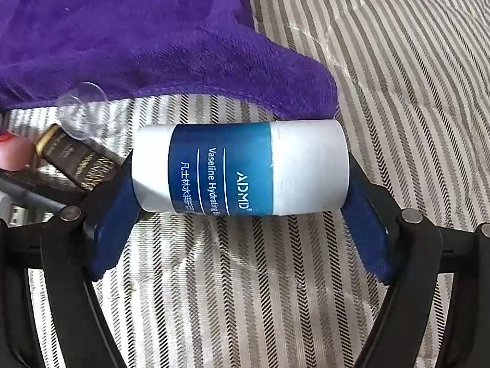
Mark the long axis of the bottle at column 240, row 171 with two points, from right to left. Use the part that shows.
column 349, row 164 and column 131, row 169

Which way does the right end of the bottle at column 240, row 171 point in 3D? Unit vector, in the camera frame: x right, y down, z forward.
x=1.00, y=-0.03, z=-0.05

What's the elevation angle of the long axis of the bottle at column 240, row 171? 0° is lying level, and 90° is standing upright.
0 deg

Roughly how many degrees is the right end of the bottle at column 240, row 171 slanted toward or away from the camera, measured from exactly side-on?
toward by 4 deg

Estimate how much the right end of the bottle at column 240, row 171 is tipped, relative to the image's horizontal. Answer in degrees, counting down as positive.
-1

